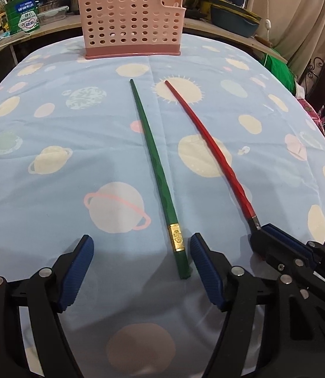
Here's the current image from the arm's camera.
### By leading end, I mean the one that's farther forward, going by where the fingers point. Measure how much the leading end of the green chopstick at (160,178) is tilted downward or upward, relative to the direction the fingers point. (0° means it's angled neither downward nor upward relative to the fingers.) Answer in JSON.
{"direction": "up", "degrees": 47}

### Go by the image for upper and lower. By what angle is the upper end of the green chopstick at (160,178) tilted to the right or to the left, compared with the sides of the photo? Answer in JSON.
{"direction": "left", "degrees": 15}

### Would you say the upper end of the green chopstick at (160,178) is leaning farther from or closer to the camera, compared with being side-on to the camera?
Farther

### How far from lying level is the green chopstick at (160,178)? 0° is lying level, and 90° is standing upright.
1°

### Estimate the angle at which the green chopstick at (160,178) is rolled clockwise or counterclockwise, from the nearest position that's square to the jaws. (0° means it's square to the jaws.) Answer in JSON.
{"direction": "CCW", "degrees": 14}

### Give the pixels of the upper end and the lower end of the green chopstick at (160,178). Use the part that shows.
(130,79) and (185,278)

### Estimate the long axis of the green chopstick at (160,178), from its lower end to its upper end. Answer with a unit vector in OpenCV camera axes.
(-0.23, -0.87, 0.43)

